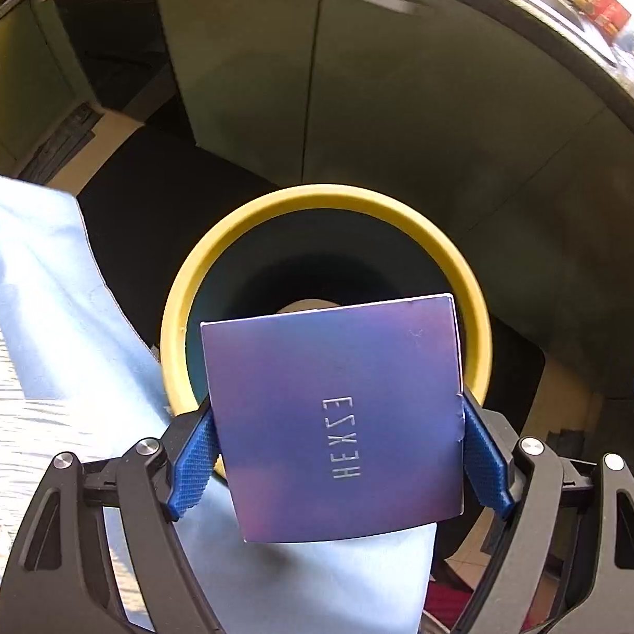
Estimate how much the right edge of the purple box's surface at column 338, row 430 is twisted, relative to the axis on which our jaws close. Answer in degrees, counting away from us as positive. -1
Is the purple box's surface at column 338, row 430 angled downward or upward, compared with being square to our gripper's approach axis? Up
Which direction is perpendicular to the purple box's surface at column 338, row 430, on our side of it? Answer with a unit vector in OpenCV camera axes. [-0.05, -0.05, -1.00]
